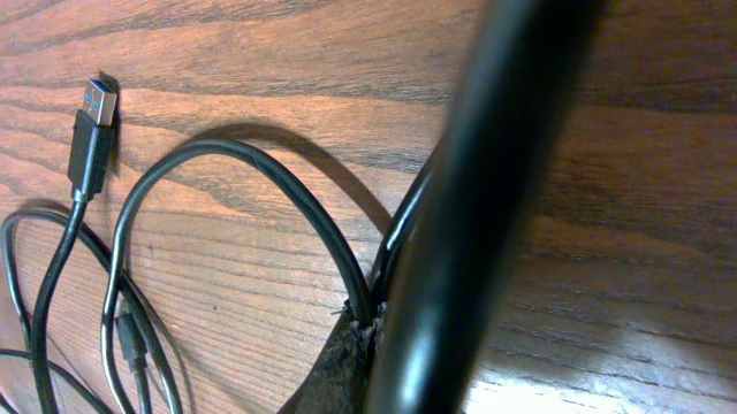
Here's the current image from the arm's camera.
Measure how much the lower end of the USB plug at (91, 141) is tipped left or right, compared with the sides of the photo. 8° left
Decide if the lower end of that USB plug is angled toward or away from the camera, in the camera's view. away
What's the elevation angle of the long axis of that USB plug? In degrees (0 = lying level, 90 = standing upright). 7°
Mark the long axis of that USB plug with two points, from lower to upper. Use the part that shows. (83, 201) and (99, 81)
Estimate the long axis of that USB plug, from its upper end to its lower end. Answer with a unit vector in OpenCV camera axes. x=-0.41, y=0.83, z=0.38
